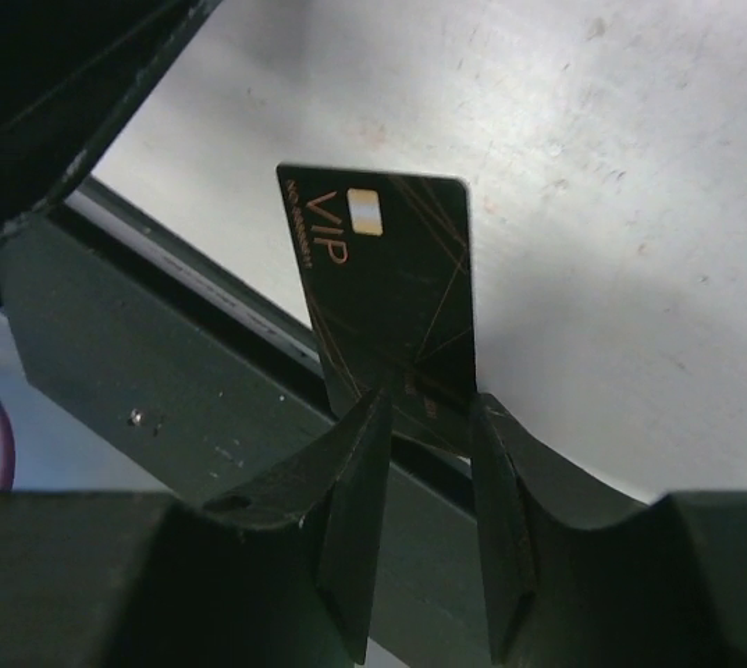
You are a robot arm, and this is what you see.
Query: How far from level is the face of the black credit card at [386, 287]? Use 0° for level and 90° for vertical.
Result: 1 degree.
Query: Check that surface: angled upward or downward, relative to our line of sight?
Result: Down.
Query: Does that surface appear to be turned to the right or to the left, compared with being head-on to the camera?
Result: Left.
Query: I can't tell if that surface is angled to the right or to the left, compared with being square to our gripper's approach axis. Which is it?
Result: Left.
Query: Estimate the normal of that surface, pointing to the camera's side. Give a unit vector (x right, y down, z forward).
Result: x=-0.52, y=0.53, z=-0.67
